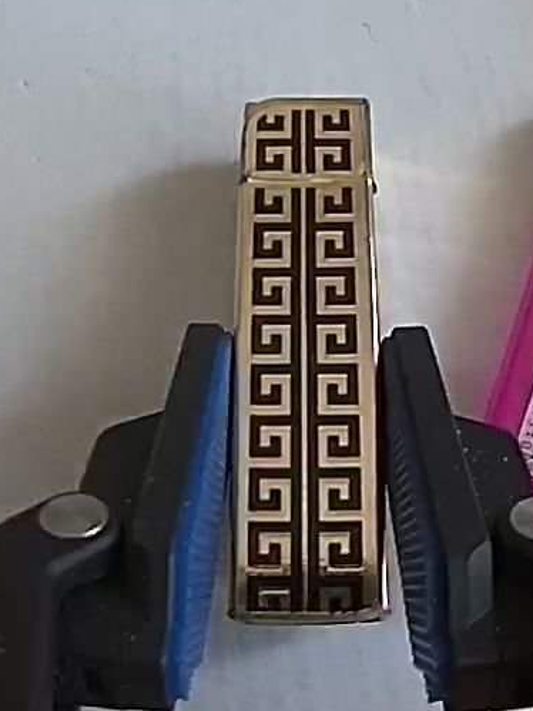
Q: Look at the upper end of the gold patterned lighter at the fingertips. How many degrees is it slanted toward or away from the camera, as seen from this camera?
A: Away by 19 degrees
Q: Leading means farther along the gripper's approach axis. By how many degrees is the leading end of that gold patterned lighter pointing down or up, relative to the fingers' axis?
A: Up by 42 degrees
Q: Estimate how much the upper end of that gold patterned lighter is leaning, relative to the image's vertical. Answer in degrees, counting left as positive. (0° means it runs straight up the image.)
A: 0
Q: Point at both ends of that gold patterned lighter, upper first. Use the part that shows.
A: [305, 98] and [301, 621]
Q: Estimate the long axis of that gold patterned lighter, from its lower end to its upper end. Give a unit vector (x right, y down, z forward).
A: (0.03, -0.95, 0.30)
